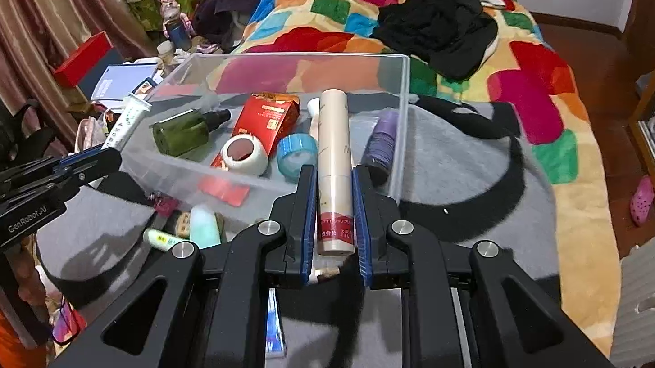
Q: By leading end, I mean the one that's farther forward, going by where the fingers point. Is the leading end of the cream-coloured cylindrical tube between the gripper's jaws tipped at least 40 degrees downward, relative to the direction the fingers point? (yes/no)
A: no
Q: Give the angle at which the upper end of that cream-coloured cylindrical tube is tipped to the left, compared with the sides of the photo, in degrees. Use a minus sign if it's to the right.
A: 0
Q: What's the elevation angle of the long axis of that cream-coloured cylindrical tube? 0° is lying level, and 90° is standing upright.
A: 9 degrees
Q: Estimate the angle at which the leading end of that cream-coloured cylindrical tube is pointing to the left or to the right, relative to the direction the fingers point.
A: 1 degree right
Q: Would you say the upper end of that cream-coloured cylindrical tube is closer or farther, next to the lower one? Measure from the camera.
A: farther
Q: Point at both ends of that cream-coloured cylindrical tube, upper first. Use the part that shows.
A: (334,89) and (334,255)
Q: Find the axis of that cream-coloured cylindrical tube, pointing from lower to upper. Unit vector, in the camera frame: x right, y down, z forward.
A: (0.02, -0.89, 0.46)
